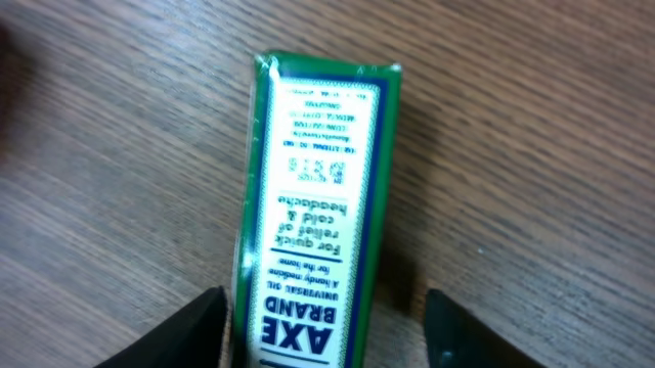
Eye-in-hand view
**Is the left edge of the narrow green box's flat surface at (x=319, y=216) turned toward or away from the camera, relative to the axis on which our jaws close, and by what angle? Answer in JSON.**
{"direction": "away", "degrees": 4}

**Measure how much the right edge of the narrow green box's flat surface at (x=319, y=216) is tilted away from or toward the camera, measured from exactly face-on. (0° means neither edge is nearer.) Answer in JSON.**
{"direction": "toward", "degrees": 5}

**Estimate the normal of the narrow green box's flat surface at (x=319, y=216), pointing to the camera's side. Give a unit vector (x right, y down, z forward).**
[-0.07, 0.03, -1.00]

